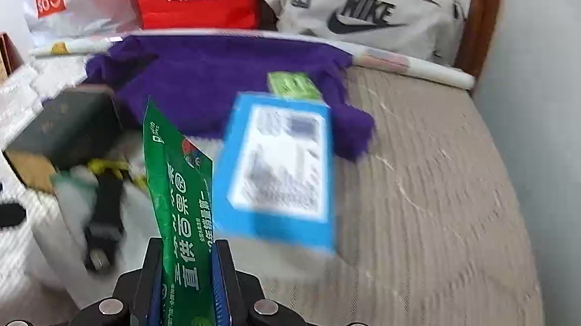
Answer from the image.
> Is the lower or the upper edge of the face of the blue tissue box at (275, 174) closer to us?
The lower edge.
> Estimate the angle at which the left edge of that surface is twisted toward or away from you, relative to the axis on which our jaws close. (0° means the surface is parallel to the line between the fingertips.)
Away from me by 7°.
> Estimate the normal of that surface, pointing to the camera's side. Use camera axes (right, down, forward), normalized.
x=0.12, y=-0.70, z=-0.70
